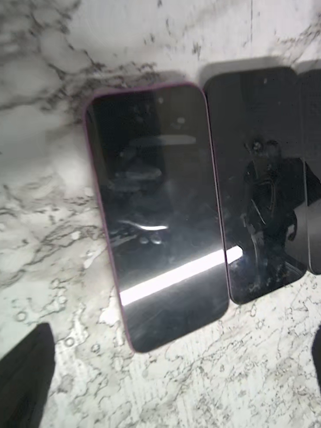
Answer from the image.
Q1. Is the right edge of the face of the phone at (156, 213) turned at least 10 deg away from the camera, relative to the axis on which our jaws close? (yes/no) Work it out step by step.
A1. Normal (right, down, forward): x=0.34, y=0.25, z=-0.91
Line between the fingertips: x=1.00, y=0.00, z=-0.06
Result: yes

